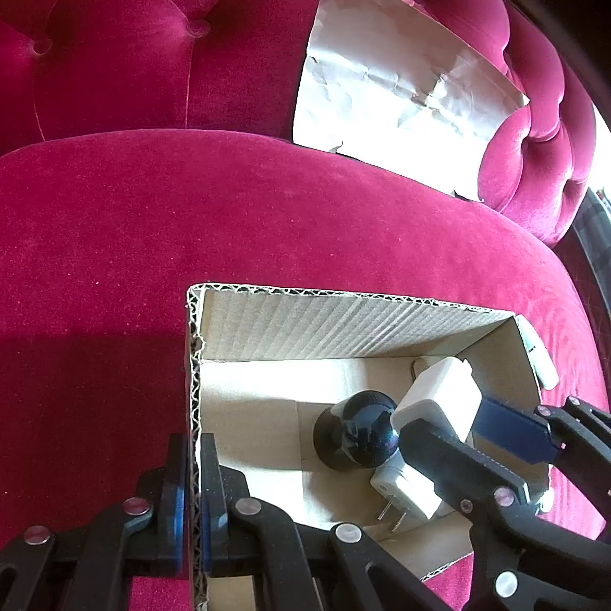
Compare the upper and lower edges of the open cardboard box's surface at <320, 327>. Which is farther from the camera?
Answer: the lower edge
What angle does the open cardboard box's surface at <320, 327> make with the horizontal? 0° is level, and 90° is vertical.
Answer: 89 degrees
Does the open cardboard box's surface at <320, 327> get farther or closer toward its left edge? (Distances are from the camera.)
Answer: closer
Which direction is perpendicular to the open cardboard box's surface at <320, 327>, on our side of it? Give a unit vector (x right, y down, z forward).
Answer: [0.21, 0.83, -0.51]
